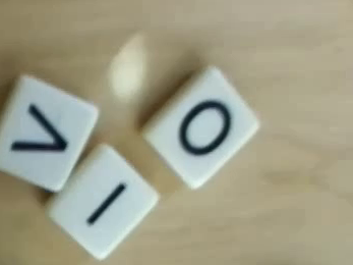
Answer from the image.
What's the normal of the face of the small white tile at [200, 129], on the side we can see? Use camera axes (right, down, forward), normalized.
x=0.47, y=0.16, z=-0.87
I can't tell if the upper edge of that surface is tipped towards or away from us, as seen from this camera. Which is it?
towards
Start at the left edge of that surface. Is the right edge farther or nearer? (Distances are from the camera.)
farther
